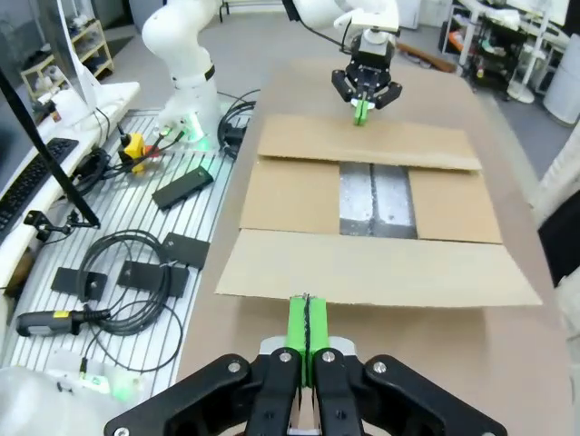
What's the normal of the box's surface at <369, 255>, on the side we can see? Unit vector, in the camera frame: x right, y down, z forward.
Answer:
(0.01, -0.88, -0.48)
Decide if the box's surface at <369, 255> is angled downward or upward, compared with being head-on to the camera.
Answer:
Up
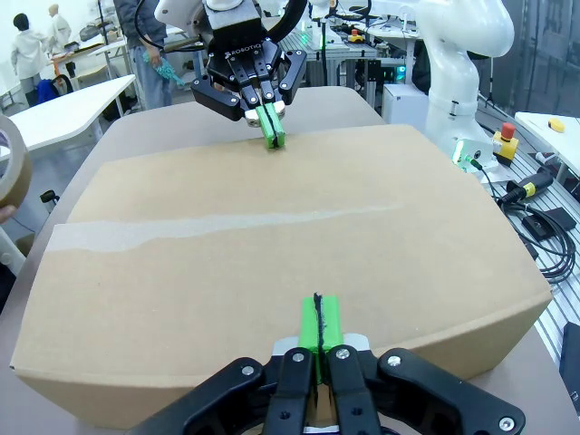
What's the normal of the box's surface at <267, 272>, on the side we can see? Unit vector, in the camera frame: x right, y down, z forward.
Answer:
(-0.06, -0.76, -0.64)
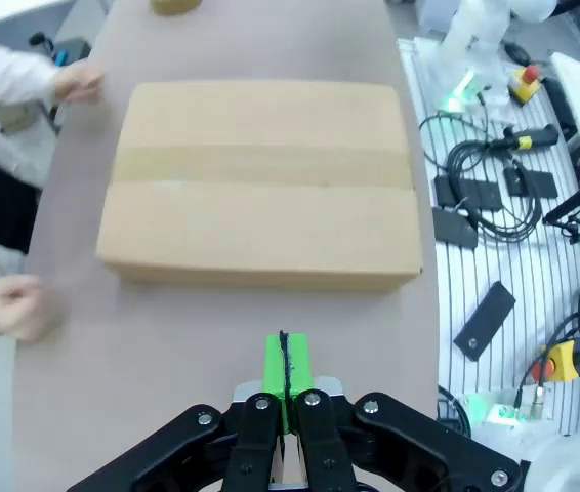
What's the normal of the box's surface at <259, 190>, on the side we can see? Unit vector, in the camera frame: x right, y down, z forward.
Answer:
(0.05, -0.31, -0.95)
